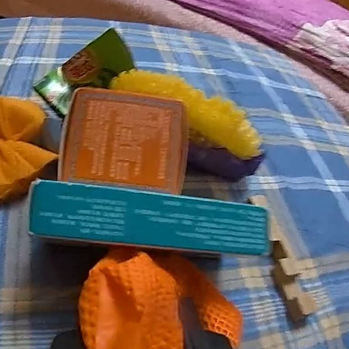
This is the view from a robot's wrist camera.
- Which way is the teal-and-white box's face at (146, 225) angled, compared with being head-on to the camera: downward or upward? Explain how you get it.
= Normal (right, down, forward): x=0.21, y=-0.30, z=-0.93
Result: up
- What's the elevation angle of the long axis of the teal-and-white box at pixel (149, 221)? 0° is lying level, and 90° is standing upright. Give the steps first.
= Ends: left (28, 205); right (271, 236)
Axis, right to left (right, down, forward): x=-0.97, y=-0.15, z=-0.17
Up: x=0.25, y=-0.70, z=-0.67
Result: 1°
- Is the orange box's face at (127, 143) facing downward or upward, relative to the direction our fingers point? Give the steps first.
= Normal (right, down, forward): x=0.21, y=-0.25, z=-0.95
Fingers: x=-0.10, y=-0.13, z=0.99
Result: up
